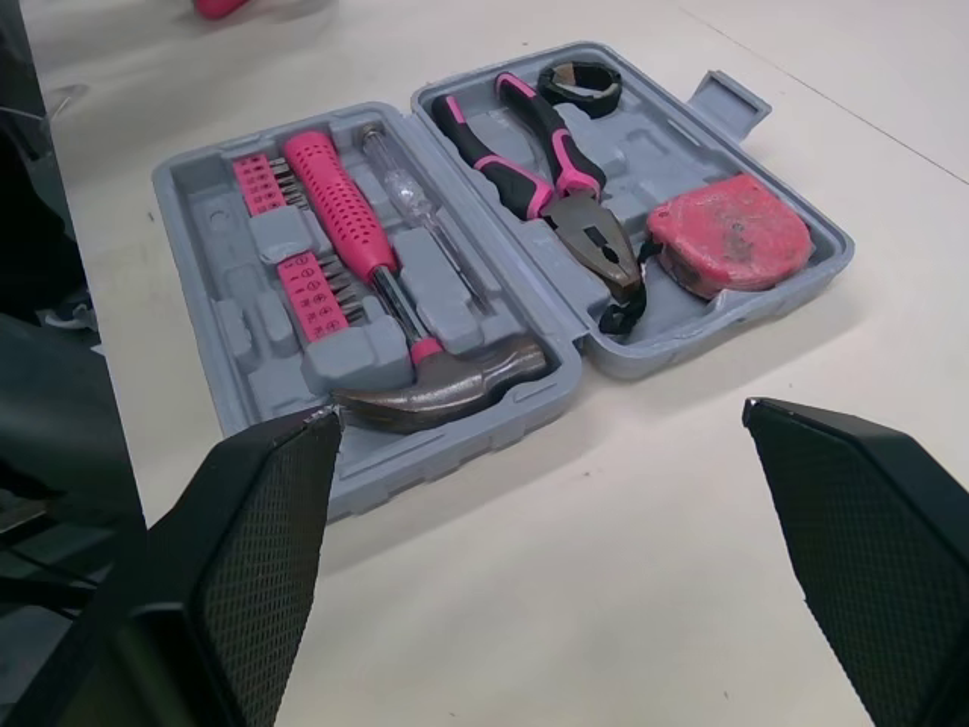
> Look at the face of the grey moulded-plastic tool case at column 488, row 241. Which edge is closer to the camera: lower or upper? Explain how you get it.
Normal (right, down, forward): [-0.03, -0.60, -0.80]
Result: Lower
